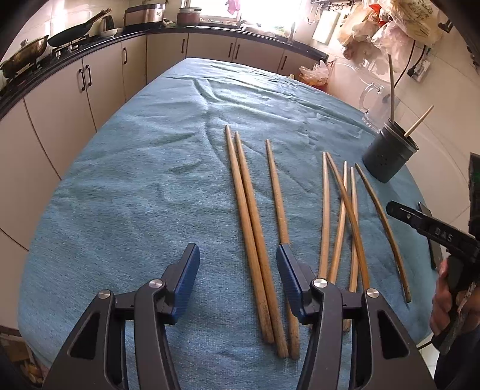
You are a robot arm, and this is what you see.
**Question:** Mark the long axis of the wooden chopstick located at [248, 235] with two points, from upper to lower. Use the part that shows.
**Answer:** [226, 125] and [269, 343]

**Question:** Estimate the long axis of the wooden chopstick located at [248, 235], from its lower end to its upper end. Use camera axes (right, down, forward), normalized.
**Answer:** [-0.16, -0.80, 0.58]

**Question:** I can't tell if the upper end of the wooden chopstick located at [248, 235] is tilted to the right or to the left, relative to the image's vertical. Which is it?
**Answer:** left

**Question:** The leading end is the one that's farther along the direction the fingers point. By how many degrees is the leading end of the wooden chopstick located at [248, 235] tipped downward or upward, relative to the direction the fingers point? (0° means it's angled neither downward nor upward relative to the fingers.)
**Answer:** 40° up

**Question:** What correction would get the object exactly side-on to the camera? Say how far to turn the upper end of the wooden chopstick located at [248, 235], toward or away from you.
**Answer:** turn it 34° toward me

